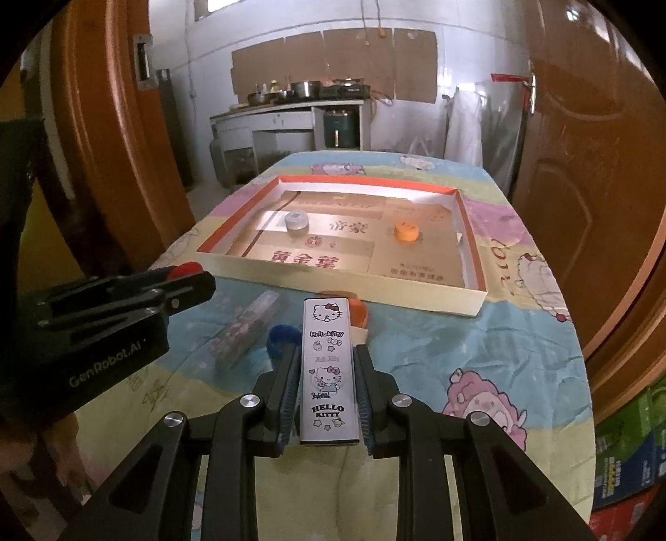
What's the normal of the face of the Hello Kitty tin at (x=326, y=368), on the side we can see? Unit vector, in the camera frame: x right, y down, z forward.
[-0.04, -0.74, -0.67]
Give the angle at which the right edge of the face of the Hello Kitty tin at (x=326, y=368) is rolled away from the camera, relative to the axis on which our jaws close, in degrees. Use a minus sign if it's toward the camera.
-3
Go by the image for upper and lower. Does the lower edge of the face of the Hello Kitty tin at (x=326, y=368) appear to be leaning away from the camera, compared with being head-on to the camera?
No.
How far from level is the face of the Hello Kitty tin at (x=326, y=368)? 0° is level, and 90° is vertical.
1 degree.
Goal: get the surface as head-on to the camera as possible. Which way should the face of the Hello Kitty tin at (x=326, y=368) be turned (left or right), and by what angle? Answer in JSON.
{"turn": "right", "degrees": 4}
